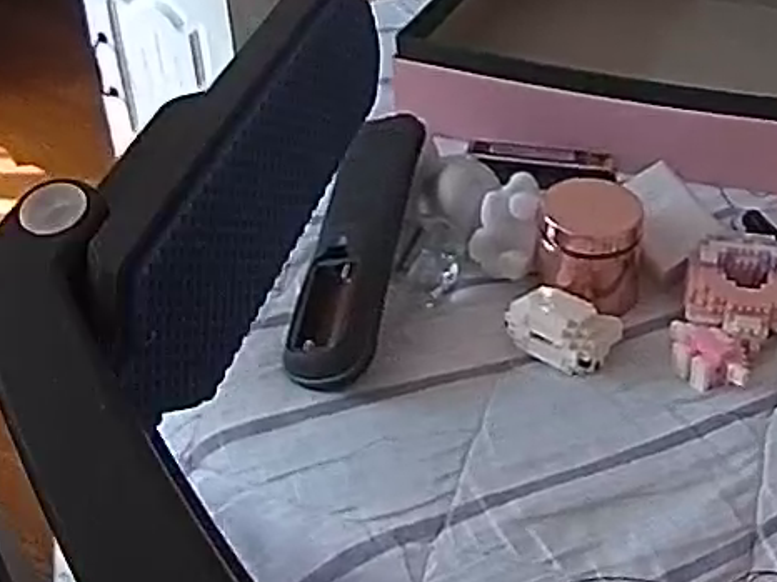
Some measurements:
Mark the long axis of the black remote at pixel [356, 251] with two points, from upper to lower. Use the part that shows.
[400, 112] and [316, 390]
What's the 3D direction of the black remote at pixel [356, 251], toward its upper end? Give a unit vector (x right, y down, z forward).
x=0.25, y=-0.83, z=0.50
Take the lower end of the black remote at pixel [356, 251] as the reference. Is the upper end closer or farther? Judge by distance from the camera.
Farther
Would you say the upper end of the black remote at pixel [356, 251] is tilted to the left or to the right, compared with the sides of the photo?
To the right
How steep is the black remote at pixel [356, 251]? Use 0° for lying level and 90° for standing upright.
15°
